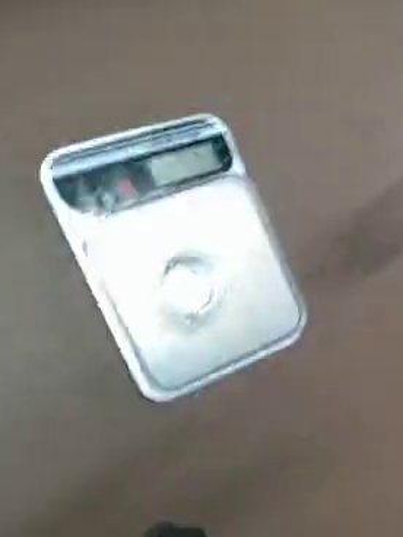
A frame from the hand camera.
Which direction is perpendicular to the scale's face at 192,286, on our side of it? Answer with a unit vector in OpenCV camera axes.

(0.16, -0.11, -0.98)

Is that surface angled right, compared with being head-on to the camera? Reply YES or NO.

YES

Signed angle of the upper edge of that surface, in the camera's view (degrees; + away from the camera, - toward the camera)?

5

